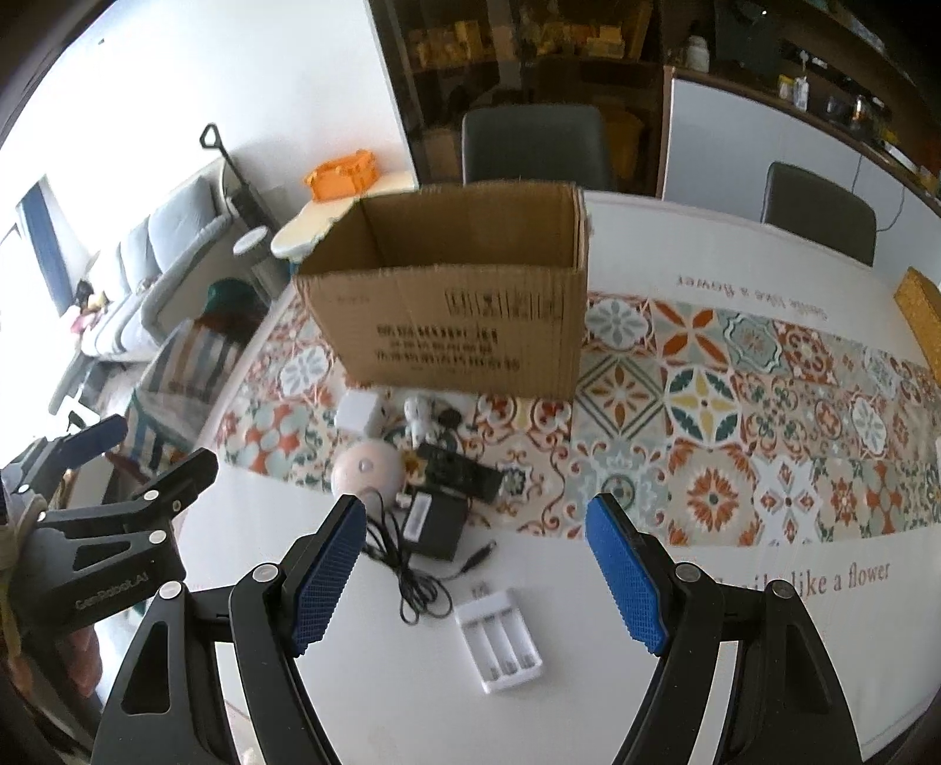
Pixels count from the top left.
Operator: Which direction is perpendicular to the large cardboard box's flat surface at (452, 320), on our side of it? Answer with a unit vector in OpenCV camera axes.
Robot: (-0.22, 0.82, -0.54)
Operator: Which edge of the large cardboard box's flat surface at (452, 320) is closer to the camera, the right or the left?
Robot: right
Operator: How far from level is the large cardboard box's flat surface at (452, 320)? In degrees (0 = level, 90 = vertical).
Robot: 89 degrees
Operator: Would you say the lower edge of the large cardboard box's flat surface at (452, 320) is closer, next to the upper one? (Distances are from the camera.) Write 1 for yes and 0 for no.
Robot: 0
